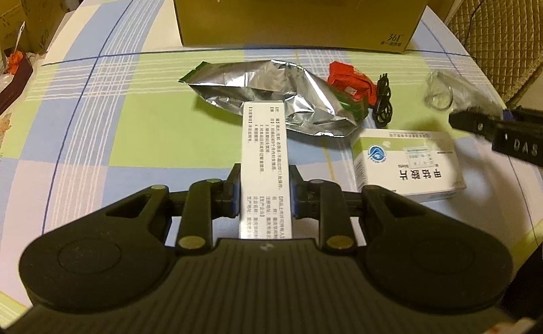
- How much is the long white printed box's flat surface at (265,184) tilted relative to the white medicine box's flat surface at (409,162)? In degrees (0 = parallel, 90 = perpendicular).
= 5 degrees
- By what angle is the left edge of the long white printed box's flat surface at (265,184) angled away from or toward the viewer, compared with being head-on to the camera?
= 0 degrees
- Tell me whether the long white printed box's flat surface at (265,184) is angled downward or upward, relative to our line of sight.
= up
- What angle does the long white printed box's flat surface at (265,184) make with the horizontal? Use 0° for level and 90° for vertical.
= 5 degrees
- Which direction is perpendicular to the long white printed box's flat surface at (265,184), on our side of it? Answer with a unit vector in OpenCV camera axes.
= (0.02, -0.36, -0.93)
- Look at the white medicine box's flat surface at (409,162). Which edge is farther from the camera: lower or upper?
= upper
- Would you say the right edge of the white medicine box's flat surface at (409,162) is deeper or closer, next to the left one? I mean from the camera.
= deeper
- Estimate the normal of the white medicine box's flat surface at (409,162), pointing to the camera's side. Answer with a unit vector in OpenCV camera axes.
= (0.08, -0.43, -0.90)
